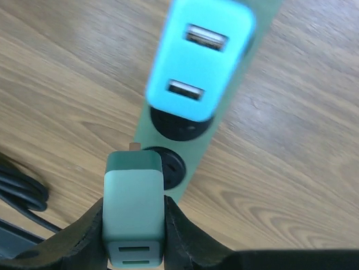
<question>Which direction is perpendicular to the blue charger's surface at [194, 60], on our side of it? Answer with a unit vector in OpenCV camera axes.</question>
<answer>[-0.10, 0.53, -0.84]</answer>
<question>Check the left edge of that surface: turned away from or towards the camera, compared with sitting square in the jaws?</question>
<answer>away</answer>
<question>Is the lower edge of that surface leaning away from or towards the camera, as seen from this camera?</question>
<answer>away</answer>
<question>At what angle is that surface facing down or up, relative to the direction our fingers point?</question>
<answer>up by 10 degrees</answer>
